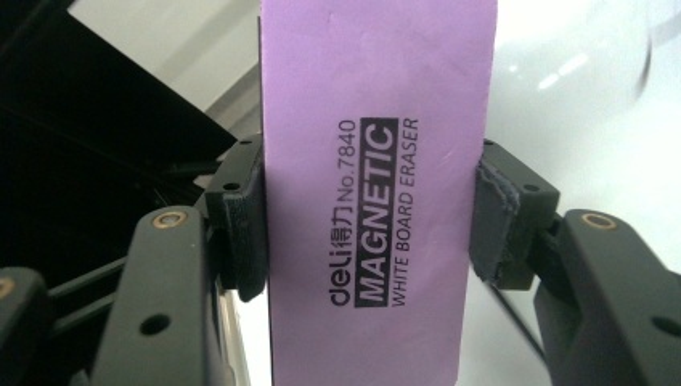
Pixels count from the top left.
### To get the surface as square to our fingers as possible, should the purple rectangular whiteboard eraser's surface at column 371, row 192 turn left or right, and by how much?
turn it left by 4 degrees

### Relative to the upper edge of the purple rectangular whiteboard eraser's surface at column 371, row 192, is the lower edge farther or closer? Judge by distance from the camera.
farther

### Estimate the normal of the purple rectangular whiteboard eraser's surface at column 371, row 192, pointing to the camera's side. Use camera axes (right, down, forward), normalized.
(0.06, 0.22, -0.97)

